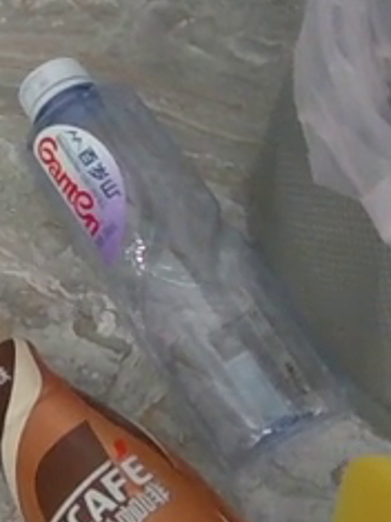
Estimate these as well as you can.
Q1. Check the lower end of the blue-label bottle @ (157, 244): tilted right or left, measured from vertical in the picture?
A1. right

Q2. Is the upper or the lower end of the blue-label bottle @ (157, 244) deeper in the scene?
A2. upper

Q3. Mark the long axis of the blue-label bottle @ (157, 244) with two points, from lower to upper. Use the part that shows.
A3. (288, 441) and (39, 66)

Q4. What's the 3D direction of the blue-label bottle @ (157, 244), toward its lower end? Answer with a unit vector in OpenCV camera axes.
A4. [0.53, 0.82, -0.22]

